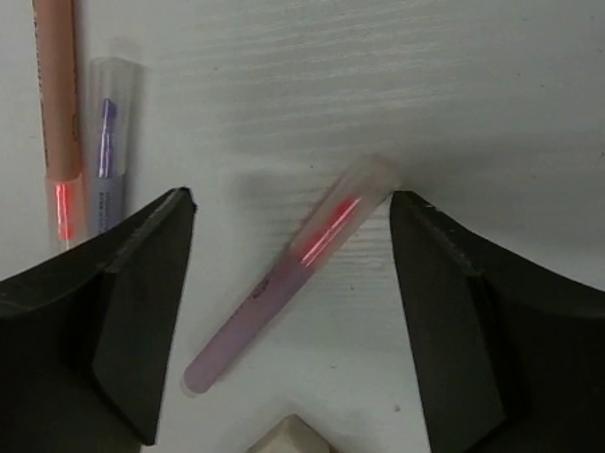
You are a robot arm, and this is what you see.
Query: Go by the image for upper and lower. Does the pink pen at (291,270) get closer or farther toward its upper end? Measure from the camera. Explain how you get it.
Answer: Ends: upper (386,160); lower (187,390)
Axis, lower to upper (right, down, forward): (0.54, -0.64, -0.54)
Result: Closer.
